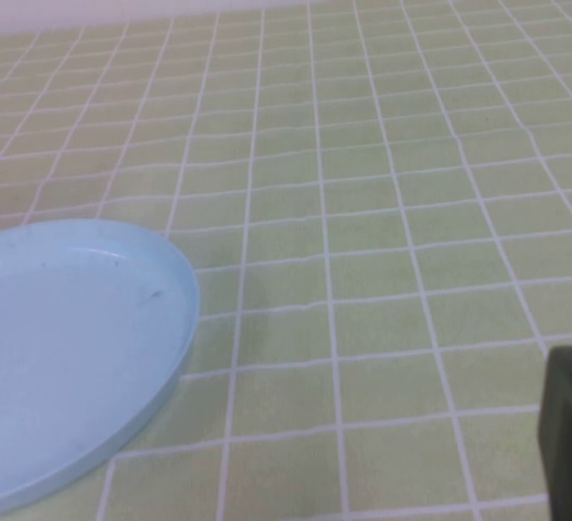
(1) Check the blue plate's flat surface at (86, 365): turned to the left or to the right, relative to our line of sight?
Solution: Left
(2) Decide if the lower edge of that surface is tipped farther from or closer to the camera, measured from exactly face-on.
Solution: Closer
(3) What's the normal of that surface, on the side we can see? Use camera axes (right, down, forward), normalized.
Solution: x=-0.14, y=-0.77, z=-0.62
